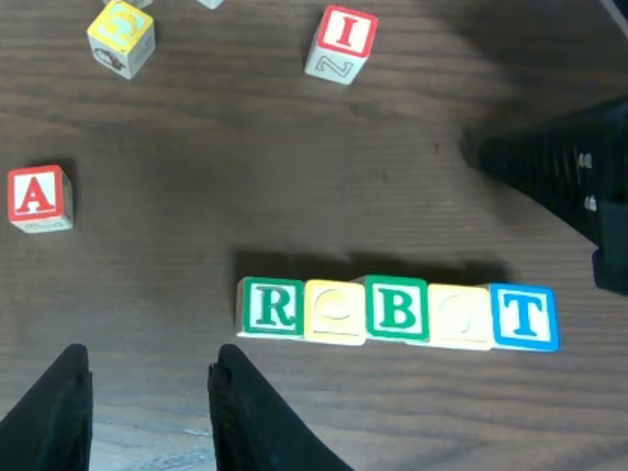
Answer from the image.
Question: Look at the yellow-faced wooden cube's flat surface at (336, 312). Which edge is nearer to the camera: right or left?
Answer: left

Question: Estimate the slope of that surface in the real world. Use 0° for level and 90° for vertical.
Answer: 1 degree

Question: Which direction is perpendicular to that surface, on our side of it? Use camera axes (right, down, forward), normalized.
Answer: (0.27, -0.21, -0.94)

